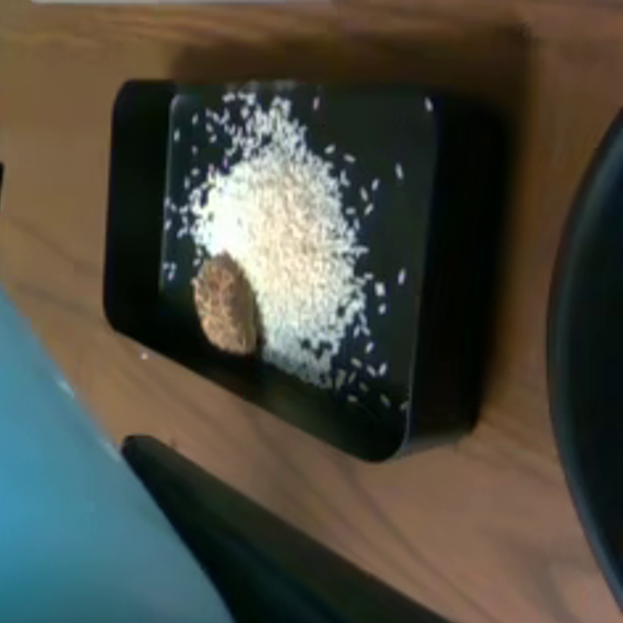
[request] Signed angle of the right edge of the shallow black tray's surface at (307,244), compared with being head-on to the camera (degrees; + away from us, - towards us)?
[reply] -49
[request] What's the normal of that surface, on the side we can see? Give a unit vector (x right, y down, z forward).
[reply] x=-0.76, y=0.06, z=-0.65
